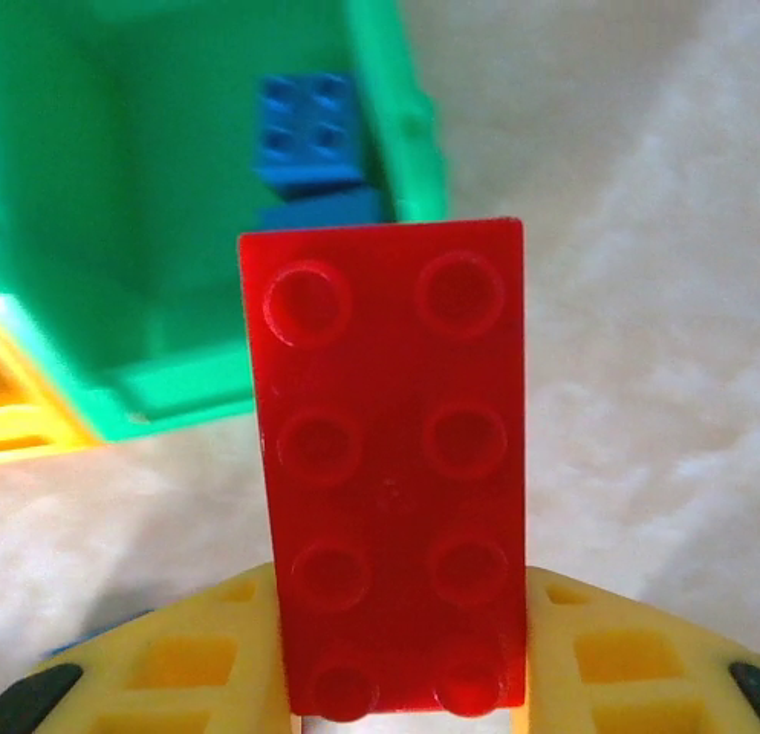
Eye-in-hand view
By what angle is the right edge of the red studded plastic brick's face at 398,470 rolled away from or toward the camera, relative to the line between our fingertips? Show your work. Normal (right, down, forward): [-0.02, 0.18, -0.98]
Line between the fingertips: [1.00, 0.00, -0.01]
Result: 1 degree toward
